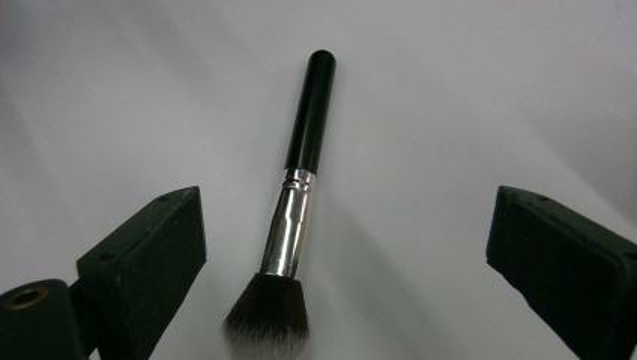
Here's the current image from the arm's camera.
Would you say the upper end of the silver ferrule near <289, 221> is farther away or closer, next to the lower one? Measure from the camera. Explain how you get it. Ends: upper <300, 169>; lower <278, 275>
Axis, lower to upper (right, down, forward): x=0.16, y=-0.90, z=0.41
Result: farther away
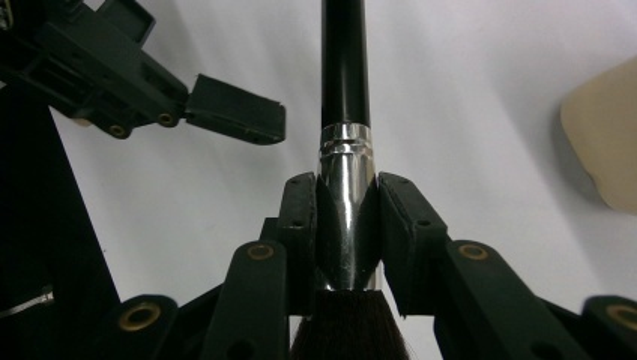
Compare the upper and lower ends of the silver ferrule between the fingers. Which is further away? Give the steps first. Ends: upper <345, 123>; lower <347, 290>
Axis, lower to upper (right, down, forward): x=0.01, y=-0.97, z=0.24
Result: upper
